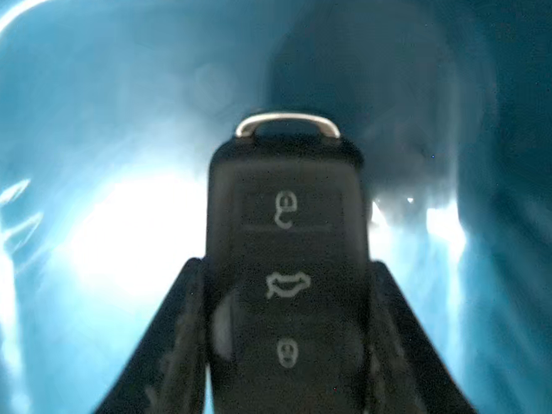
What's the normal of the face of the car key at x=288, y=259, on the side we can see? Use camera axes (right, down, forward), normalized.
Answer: x=-0.05, y=0.04, z=-1.00
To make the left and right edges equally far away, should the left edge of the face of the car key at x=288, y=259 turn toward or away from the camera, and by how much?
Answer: Turn it 1° toward the camera
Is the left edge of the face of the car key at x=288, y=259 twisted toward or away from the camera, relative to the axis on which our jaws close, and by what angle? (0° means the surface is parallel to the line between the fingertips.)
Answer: 0°
